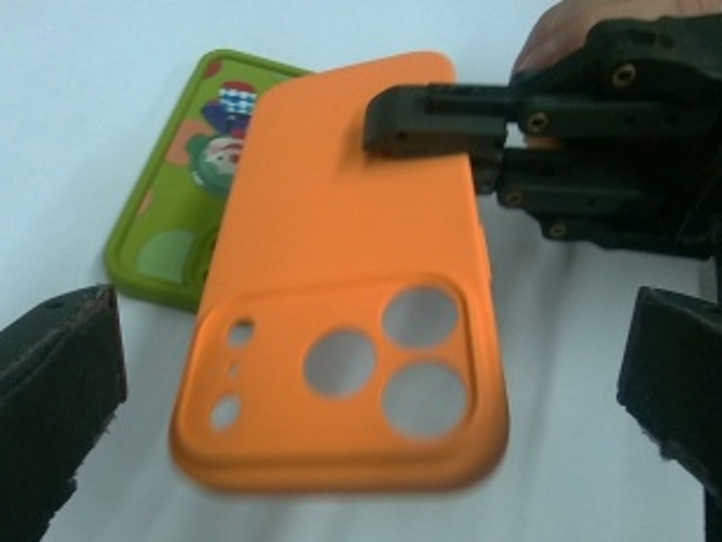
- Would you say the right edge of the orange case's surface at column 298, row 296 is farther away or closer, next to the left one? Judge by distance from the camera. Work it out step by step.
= Normal (right, down, forward): x=-0.17, y=-0.61, z=-0.78
Result: Closer.
